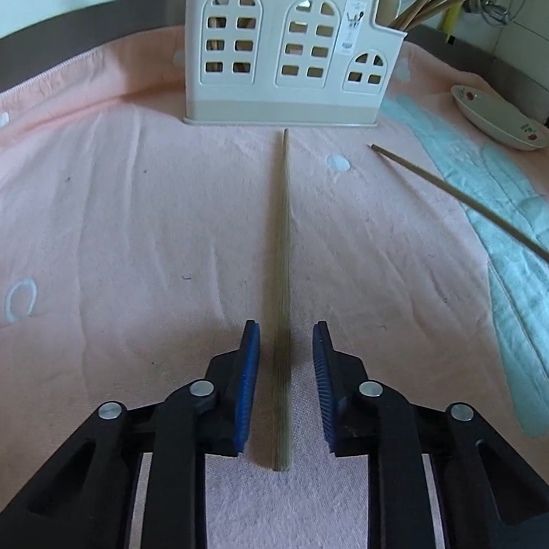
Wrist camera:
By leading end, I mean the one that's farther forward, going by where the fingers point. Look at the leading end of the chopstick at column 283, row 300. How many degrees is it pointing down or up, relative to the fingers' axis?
up by 36°
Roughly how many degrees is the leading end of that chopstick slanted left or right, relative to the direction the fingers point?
right by 1°
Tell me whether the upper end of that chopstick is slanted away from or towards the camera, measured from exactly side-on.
away
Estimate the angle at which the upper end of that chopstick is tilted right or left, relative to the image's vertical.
right by 1°
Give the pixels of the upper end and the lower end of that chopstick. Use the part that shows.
column 285, row 128 and column 281, row 470
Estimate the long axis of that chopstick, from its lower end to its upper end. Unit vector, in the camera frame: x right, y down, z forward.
x=0.03, y=-0.82, z=0.57
